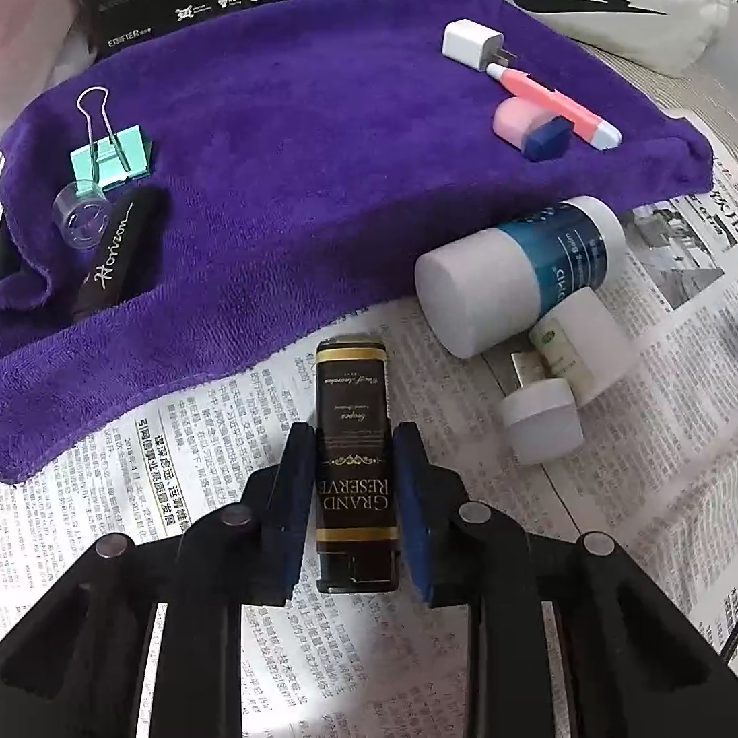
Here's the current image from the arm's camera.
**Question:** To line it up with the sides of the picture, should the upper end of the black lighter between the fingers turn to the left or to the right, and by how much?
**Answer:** turn it right by 2 deg

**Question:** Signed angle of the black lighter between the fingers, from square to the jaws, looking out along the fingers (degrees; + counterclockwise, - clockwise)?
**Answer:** 2

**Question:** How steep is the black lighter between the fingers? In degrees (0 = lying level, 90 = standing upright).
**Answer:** 2 deg

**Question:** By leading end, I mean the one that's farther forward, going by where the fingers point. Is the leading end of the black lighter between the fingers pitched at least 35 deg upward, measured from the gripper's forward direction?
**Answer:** yes

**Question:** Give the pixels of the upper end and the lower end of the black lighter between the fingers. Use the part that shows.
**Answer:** <351, 336> and <359, 594>

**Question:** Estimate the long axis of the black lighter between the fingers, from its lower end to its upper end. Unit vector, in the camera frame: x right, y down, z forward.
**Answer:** (-0.04, -0.94, 0.35)

